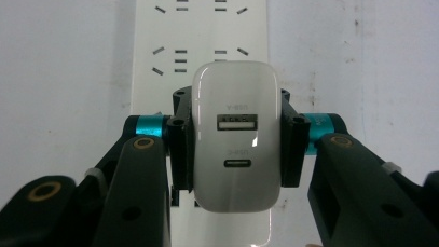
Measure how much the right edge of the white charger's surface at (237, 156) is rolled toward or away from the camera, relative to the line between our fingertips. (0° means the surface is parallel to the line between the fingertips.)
1 degree toward
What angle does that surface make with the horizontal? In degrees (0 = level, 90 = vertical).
11 degrees
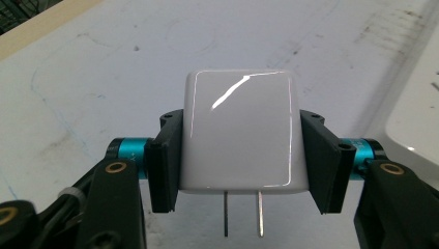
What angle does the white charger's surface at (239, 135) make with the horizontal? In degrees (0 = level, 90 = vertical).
10 degrees
